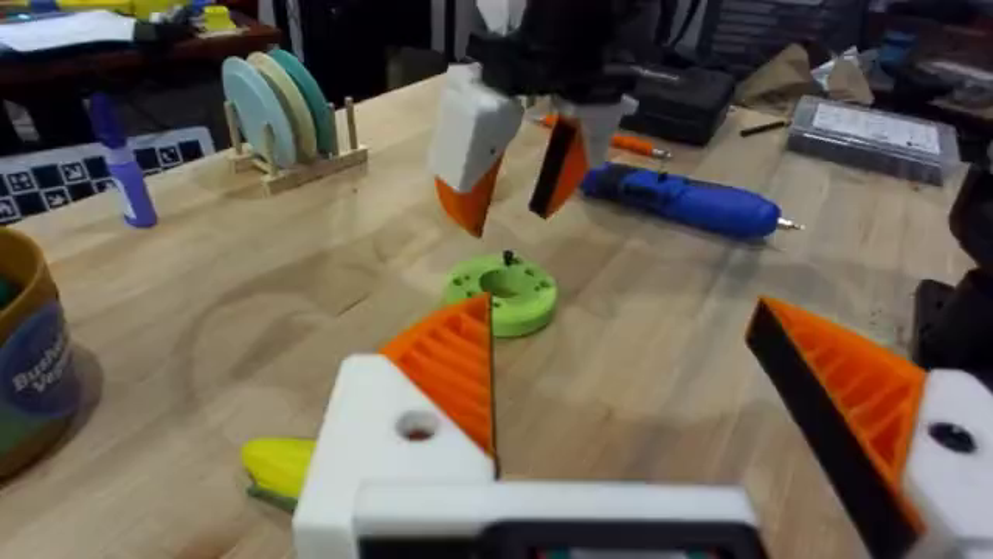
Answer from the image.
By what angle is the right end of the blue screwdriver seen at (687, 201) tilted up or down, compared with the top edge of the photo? 15° down
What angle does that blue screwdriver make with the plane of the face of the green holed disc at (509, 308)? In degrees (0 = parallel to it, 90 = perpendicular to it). 2°
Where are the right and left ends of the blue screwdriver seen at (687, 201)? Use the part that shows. (801, 231) and (583, 173)
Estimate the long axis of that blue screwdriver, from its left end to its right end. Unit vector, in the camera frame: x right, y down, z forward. x=0.87, y=0.32, z=-0.38
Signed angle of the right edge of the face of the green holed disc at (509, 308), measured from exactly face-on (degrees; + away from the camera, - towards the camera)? 7
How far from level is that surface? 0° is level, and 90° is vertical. 0°
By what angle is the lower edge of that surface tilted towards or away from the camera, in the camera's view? 50° towards
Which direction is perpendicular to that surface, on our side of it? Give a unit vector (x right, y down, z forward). x=0.07, y=-0.80, z=-0.60
